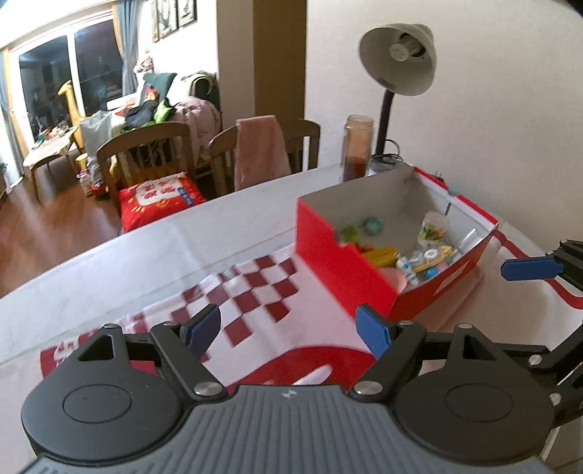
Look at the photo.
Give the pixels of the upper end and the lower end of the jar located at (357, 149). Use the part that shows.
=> (360, 115) and (352, 183)
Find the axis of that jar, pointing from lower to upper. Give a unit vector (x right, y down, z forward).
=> (0.01, -0.78, -0.62)
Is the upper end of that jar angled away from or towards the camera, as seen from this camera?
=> towards
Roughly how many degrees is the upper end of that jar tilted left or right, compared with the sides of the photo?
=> right by 6 degrees
